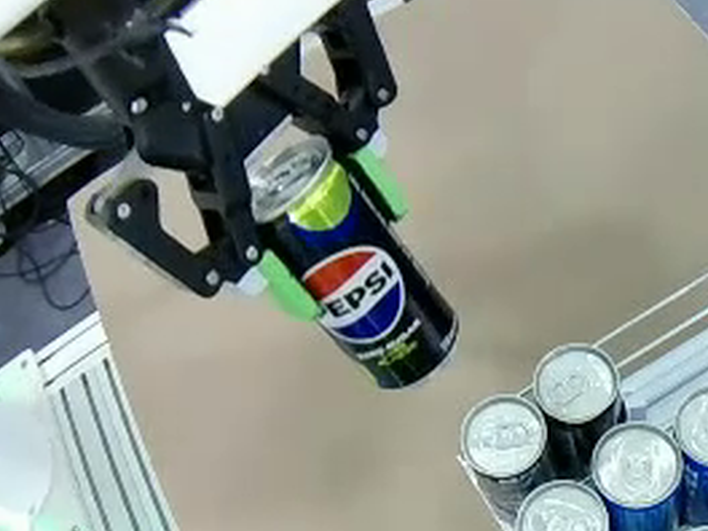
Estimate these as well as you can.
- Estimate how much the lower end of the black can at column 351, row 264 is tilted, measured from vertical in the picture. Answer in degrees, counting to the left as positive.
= -34
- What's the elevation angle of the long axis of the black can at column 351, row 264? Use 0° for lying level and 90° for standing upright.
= 62°.
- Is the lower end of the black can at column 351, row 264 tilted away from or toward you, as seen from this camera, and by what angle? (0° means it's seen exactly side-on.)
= 29° away.
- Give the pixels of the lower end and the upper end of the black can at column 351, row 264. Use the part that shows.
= column 428, row 375 and column 276, row 152
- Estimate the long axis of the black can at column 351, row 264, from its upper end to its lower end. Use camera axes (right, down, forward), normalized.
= [0.50, 0.72, 0.47]
